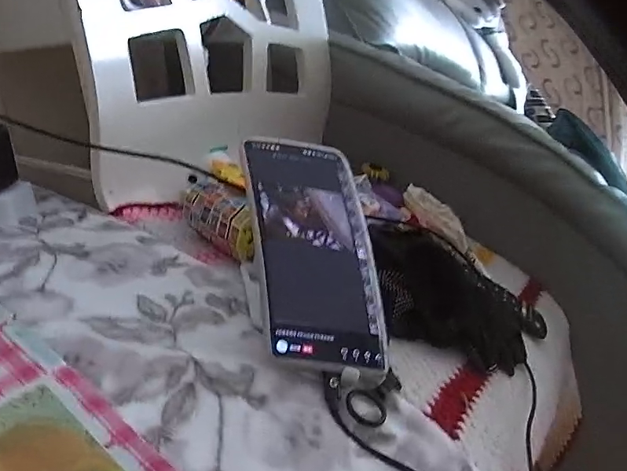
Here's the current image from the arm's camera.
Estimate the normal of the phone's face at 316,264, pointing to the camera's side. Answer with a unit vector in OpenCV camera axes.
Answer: [0.30, -0.53, -0.79]
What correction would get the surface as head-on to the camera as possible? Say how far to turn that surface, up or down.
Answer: Turn it down by 30 deg.
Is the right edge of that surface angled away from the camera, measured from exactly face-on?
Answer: Yes.
